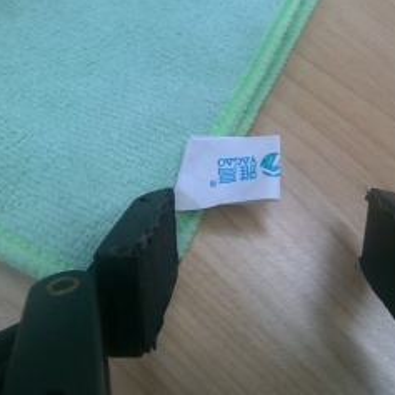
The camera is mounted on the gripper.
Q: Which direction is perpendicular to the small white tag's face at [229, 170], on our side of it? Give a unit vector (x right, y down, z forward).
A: x=-0.25, y=-0.18, z=-0.95
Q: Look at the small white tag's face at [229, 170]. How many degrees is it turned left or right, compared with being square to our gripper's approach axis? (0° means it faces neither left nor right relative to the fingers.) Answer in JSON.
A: {"direction": "left", "degrees": 10}
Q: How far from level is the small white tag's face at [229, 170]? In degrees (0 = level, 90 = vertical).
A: 15 degrees.
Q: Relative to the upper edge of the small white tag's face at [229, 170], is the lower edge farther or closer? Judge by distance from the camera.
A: Closer.
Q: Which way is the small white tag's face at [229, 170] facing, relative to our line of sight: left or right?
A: Left.
